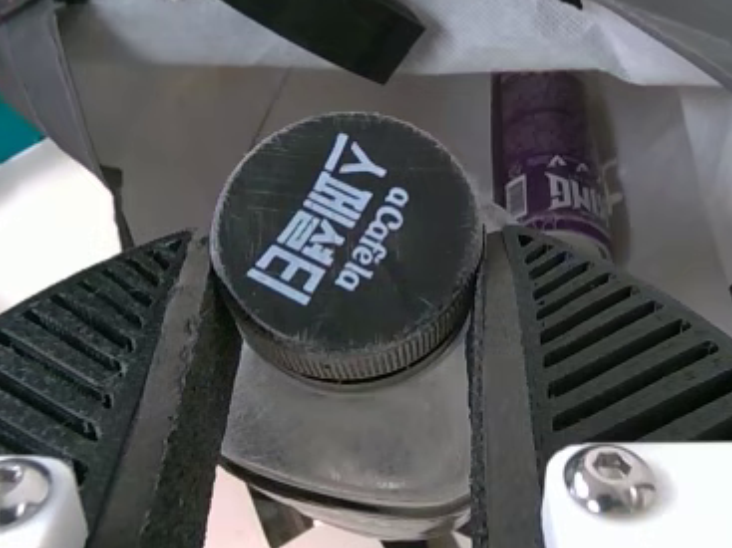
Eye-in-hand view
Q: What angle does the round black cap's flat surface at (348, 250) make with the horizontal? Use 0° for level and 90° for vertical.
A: 17°
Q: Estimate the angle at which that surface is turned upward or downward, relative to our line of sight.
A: up by 21°
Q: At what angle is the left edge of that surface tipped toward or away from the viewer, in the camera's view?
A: away by 6°
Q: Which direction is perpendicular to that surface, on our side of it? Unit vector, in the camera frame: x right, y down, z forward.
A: x=-0.08, y=-0.33, z=-0.94
